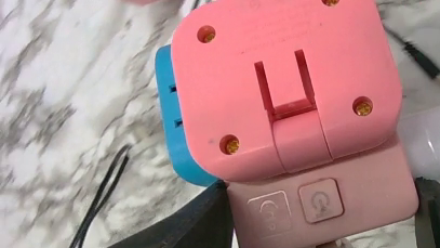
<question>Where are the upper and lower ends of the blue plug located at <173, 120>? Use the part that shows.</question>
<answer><158, 47> and <188, 191></answer>
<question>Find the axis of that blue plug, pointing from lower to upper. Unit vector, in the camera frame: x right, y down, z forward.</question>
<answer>x=-0.21, y=-0.93, z=0.30</answer>
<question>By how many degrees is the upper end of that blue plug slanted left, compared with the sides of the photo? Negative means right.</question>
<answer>12</answer>
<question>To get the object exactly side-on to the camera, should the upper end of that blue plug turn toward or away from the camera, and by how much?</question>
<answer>Turn it 20° toward the camera</answer>
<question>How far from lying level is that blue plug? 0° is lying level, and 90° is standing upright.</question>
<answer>2°</answer>
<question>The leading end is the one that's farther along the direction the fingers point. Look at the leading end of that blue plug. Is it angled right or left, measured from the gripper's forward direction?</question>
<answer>Left</answer>
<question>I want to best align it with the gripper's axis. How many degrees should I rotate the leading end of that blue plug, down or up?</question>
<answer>Turn it 28° down</answer>
